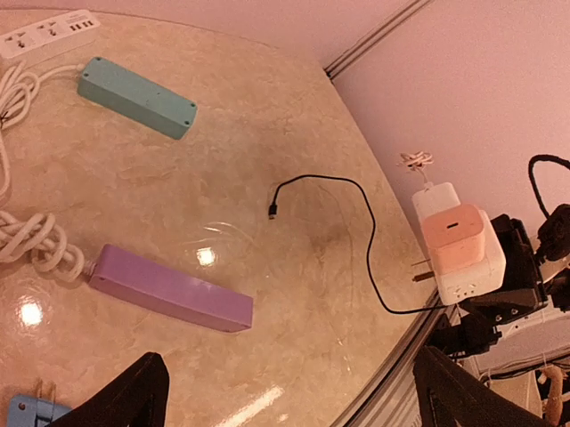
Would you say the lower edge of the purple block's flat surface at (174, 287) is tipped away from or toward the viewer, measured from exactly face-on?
Toward the viewer
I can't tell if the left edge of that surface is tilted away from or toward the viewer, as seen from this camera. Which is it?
Toward the viewer
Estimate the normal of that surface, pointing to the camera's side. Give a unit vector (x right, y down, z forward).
[0.64, -0.42, -0.64]
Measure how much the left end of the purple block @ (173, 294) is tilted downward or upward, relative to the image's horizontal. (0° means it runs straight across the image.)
19 degrees upward
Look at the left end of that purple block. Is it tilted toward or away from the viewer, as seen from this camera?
Toward the viewer
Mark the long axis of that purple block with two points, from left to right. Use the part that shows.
(95, 264) and (253, 319)
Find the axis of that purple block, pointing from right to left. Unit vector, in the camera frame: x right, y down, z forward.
[-0.77, -0.41, -0.49]
